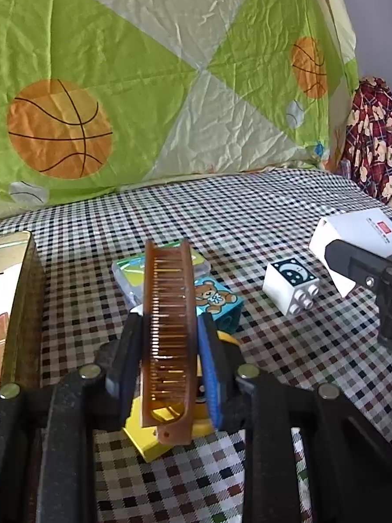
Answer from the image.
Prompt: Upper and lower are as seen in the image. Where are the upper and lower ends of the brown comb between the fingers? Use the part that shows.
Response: <169, 240> and <169, 444>

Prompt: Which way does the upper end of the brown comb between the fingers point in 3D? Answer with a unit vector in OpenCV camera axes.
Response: (-0.04, -0.91, 0.40)

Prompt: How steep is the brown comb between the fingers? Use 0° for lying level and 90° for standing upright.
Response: 31 degrees

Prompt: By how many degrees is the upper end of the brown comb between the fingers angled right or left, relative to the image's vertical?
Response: 0 degrees

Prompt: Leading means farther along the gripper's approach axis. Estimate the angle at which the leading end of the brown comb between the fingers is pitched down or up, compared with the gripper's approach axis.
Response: up by 49 degrees

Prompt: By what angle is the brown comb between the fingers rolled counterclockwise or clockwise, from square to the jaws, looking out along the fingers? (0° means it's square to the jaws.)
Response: 0 degrees

